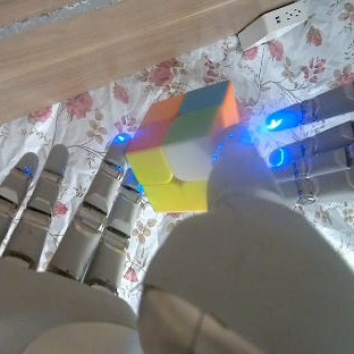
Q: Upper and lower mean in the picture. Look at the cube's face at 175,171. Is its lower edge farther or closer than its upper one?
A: Farther
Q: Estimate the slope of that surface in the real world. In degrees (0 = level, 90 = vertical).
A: 64°
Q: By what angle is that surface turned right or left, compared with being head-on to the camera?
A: Left by 15°
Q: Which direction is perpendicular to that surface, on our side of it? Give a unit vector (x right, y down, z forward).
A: x=-0.20, y=0.64, z=-0.74
